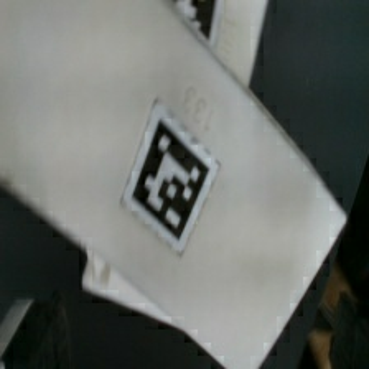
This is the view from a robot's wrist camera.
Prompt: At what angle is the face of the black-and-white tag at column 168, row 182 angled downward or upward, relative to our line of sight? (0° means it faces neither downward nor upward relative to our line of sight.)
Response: 26° down

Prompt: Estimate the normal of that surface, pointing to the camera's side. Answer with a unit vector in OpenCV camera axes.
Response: x=0.02, y=0.44, z=-0.90

